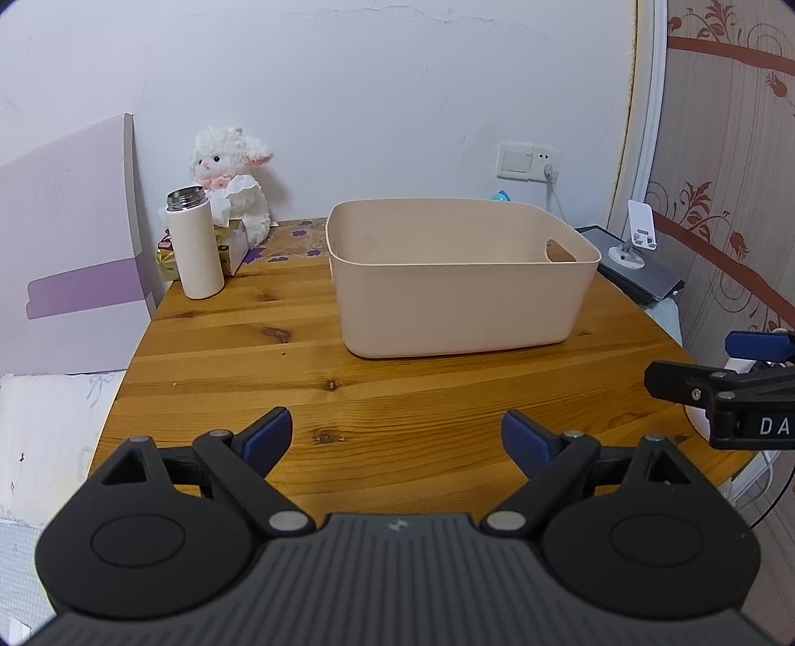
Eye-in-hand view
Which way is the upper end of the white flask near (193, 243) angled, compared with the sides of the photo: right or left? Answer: Left.
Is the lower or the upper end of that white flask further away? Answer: The lower end.
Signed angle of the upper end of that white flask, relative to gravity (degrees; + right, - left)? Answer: -2
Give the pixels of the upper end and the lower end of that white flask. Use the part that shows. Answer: (180, 188) and (208, 297)
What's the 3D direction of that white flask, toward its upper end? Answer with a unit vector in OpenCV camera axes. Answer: (0.00, -0.80, -0.59)
